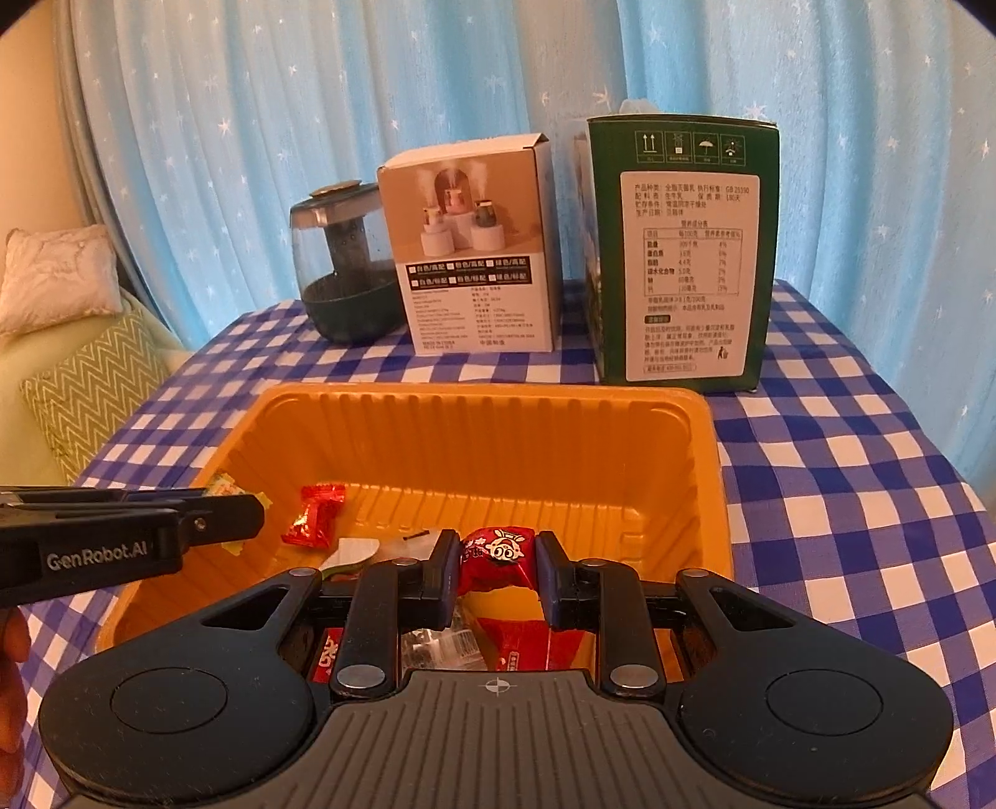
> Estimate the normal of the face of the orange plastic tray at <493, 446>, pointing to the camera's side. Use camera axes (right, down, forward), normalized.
x=-0.25, y=0.42, z=-0.87
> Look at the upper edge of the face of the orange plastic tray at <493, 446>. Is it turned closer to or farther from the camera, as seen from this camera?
closer
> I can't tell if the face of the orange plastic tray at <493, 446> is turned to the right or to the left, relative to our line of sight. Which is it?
left
